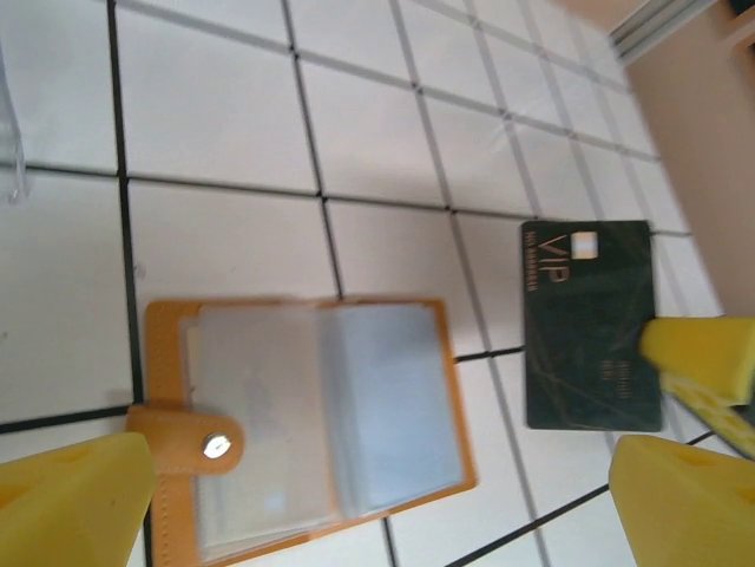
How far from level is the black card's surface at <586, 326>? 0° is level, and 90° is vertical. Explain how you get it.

Normal (right, down, forward): (-0.17, -0.14, -0.98)
Up: (0.54, -0.33, -0.77)
Result: 45 deg

